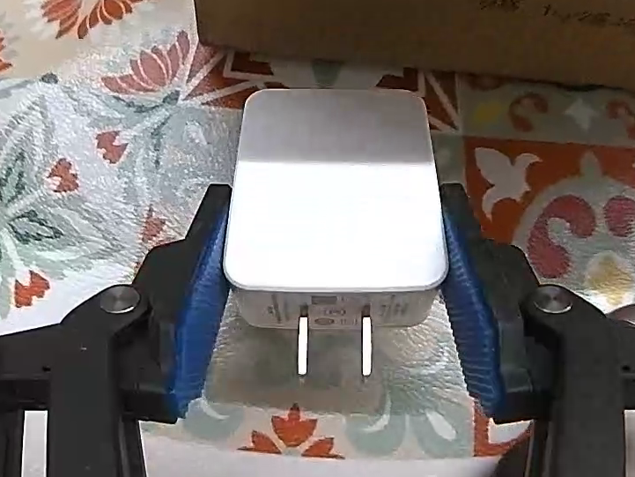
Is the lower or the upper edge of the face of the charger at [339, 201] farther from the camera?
Upper.
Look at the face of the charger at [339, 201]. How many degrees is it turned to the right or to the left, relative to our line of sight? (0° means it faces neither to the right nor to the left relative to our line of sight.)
4 degrees right.
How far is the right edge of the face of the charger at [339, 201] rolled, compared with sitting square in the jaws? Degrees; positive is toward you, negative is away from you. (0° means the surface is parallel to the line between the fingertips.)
-2
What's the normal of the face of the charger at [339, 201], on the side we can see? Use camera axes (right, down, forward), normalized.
x=0.02, y=-0.33, z=-0.94
